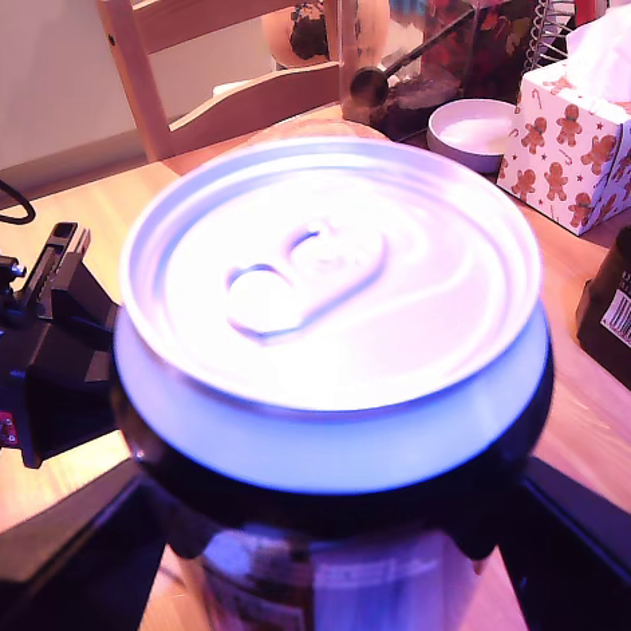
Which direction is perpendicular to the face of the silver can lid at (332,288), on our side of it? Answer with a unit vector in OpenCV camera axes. (-0.03, -0.66, -0.75)
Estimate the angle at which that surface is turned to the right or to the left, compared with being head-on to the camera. 0 degrees
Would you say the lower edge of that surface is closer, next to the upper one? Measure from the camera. yes
